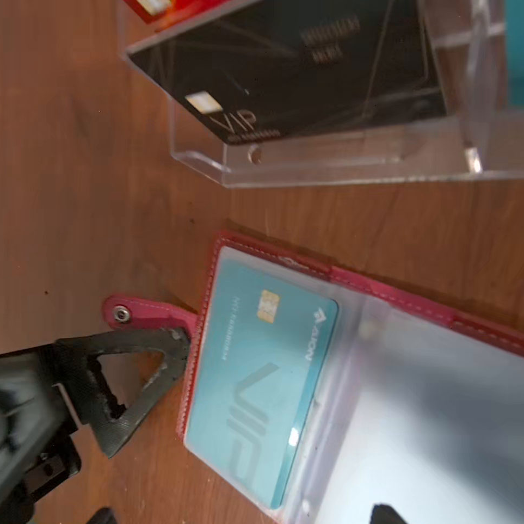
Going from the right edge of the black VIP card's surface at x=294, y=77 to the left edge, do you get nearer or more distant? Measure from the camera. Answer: more distant
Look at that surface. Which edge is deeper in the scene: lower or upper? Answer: lower
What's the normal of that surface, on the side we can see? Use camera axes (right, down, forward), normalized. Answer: (-0.24, 0.96, -0.16)
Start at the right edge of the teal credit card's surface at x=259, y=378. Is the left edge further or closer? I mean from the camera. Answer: further
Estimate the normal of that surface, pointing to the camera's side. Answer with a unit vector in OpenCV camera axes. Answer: (-0.56, -0.02, -0.83)
